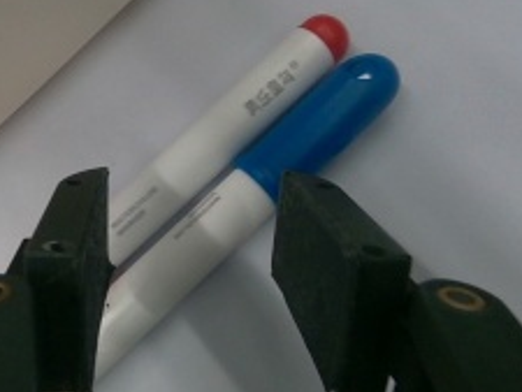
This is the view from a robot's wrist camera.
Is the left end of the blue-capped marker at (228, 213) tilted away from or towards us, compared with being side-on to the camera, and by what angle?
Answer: 7 degrees towards
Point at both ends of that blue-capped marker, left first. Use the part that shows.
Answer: (79, 357) and (386, 60)
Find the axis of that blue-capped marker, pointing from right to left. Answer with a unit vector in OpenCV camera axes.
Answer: [-0.70, 0.69, -0.17]
